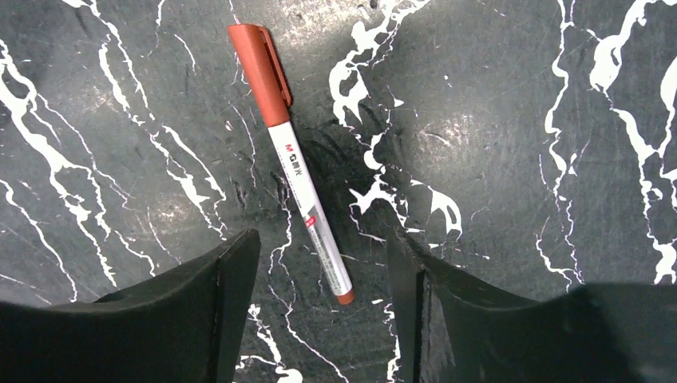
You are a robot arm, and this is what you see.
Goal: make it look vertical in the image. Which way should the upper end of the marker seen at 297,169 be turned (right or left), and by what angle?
turn it right by 20°
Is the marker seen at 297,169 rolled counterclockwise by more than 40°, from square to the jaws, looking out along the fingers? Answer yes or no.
no
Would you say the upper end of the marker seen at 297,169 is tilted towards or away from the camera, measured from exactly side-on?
towards
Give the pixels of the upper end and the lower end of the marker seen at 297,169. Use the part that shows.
243,21 and 346,304
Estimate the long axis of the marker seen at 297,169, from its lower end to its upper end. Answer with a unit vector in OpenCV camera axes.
x=-0.29, y=-0.90, z=-0.33
